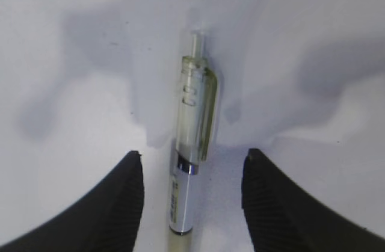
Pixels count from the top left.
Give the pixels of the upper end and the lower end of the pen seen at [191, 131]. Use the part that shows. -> [203, 33] and [178, 238]
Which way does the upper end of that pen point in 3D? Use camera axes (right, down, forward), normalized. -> [0.12, -0.93, -0.36]
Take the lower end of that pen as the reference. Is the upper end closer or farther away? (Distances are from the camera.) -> closer
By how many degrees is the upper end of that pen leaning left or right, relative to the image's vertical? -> right by 7 deg
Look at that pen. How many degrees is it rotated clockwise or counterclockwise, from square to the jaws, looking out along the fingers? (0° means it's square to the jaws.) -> clockwise by 7 deg
